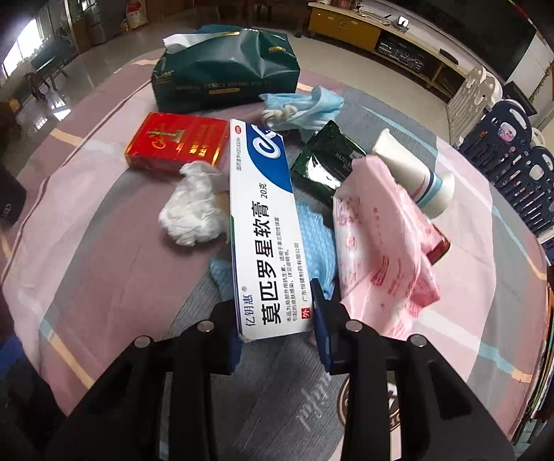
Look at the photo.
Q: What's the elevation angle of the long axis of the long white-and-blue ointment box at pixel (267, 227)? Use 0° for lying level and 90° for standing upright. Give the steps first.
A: Ends: upper (255, 116); lower (281, 338)
Axis, lower to upper (right, down, forward): (-0.12, -0.90, 0.41)
Up: (0.08, -0.37, -0.93)
Result: 4°
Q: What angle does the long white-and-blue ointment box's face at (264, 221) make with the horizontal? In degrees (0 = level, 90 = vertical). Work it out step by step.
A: Normal (right, down, forward): (0.47, -0.42, -0.77)
Up: (0.08, -0.37, -0.93)
Result: 24°
